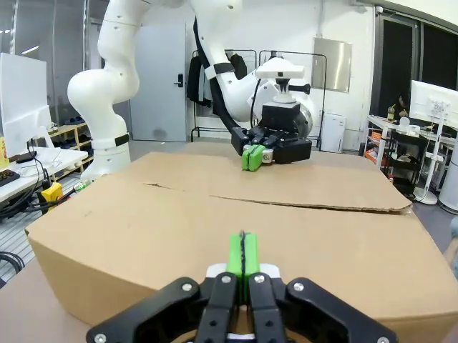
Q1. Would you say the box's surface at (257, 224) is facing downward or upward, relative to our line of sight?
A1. up

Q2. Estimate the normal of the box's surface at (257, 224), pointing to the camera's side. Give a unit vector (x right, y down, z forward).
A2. [0.02, -0.93, -0.37]

